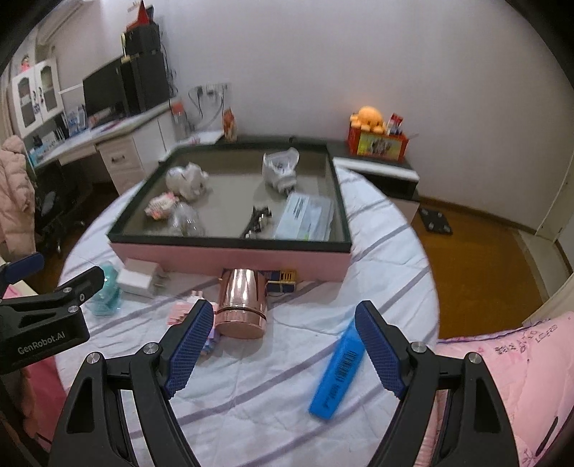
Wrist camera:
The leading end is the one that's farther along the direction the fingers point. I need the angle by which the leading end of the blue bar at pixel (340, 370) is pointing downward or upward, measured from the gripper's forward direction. 37° up
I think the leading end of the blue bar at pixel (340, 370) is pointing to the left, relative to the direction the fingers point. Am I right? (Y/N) N
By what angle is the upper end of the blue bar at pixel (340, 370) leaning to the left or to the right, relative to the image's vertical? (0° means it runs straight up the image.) 21° right
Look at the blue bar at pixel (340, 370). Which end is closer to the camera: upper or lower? lower
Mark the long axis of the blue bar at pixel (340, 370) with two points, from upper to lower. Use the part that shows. (357, 319) and (320, 418)
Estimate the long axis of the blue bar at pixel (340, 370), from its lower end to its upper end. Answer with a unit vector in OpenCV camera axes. [0.40, -0.68, 0.61]
